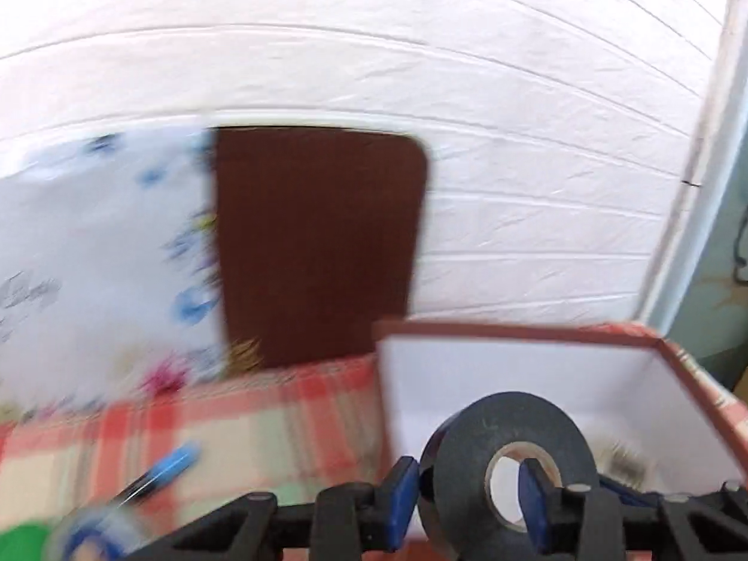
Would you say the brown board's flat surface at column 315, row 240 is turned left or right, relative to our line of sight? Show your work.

Normal (right, down, forward): (0.37, 0.38, -0.84)
Result: Right

